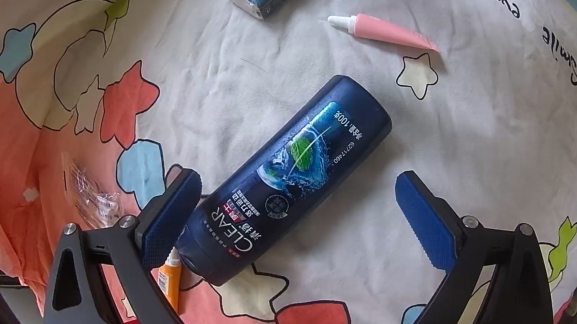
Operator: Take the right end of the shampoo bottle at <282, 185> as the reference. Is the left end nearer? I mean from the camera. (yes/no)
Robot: no
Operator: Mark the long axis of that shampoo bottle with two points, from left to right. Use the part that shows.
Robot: <187, 266> and <371, 95>
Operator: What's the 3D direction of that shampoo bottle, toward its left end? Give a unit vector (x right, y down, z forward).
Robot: x=-0.71, y=0.69, z=0.12
